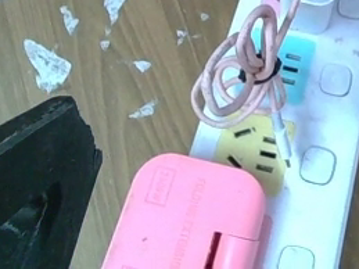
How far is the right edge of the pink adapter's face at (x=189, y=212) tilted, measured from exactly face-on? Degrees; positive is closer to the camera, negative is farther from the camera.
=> 9
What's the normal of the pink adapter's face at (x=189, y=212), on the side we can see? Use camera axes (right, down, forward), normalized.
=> (-0.18, -0.13, -0.98)
